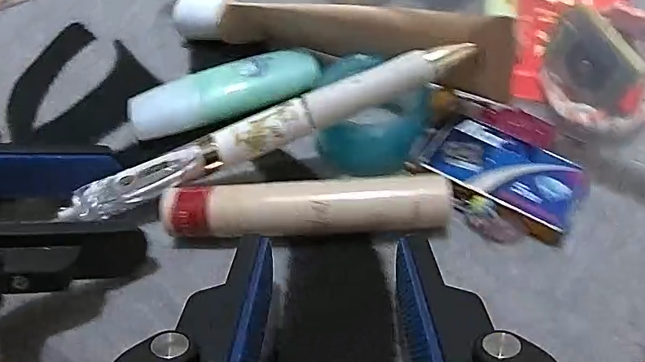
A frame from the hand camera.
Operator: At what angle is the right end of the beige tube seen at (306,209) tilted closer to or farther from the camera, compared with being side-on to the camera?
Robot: closer by 5°
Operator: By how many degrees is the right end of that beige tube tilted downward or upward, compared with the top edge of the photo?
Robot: up by 3°
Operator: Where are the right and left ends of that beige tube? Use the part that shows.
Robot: (452,199) and (160,213)
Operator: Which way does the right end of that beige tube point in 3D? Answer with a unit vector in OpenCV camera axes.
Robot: [1.00, -0.06, -0.04]
